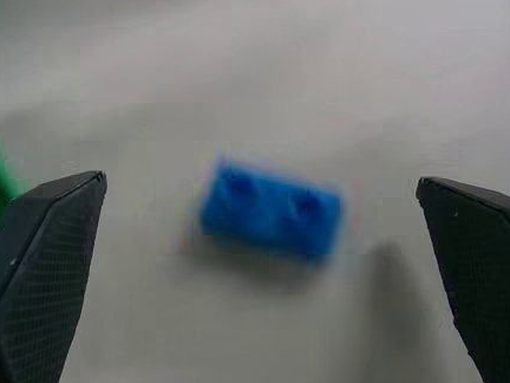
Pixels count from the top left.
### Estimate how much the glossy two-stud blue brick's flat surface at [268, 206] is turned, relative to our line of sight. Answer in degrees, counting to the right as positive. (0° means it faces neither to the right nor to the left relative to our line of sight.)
1

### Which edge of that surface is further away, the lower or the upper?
upper

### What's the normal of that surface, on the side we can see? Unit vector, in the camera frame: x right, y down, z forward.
[-0.01, -0.25, -0.97]

